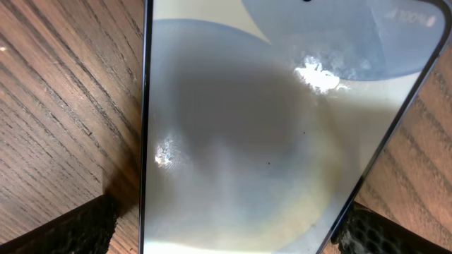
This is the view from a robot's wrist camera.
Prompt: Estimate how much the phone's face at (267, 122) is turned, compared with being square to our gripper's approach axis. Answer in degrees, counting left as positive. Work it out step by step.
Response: Normal (right, down, forward): (-0.01, 0.43, -0.90)
Fingers: (0.01, -0.44, 0.90)
Result: 0

